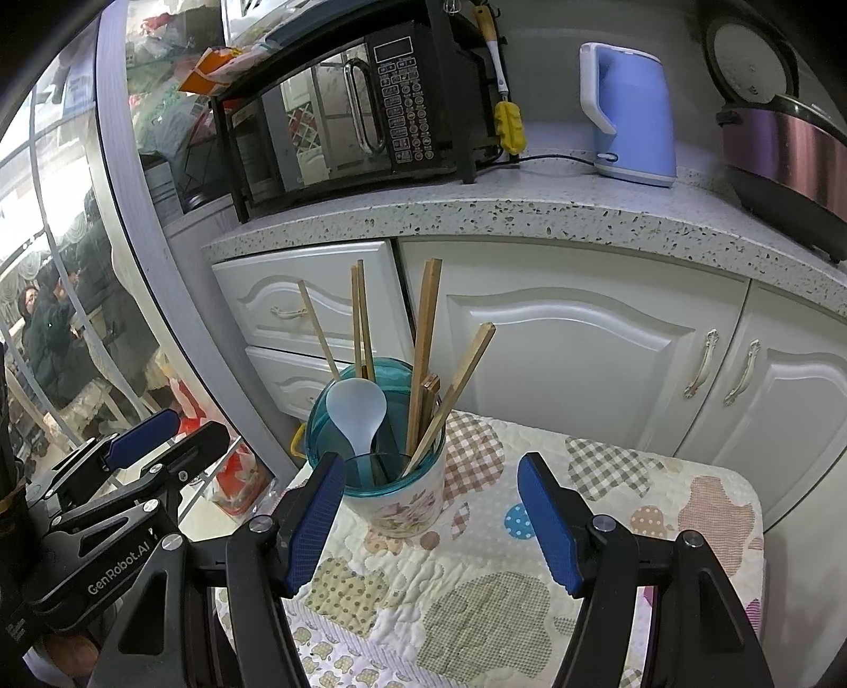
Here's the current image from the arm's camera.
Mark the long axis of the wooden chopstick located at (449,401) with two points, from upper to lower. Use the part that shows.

(491,322) and (405,478)

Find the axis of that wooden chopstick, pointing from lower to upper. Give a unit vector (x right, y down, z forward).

(0.28, -0.73, -0.62)

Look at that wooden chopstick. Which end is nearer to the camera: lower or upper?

the upper end

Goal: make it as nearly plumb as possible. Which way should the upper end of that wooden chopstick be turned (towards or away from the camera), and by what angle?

turn it 9 degrees away from the camera

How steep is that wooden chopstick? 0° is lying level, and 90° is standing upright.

64 degrees

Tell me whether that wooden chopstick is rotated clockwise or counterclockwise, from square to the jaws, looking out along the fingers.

clockwise

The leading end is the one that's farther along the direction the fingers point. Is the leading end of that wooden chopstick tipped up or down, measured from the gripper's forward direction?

down

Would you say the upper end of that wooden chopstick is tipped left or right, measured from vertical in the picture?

right

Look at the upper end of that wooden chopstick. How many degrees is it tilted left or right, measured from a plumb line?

25 degrees right

